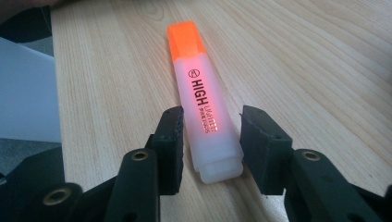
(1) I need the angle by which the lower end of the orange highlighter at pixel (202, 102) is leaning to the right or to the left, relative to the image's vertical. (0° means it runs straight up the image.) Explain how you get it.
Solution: Ends: lower (224, 179); upper (179, 23)
Result: 16 deg to the right
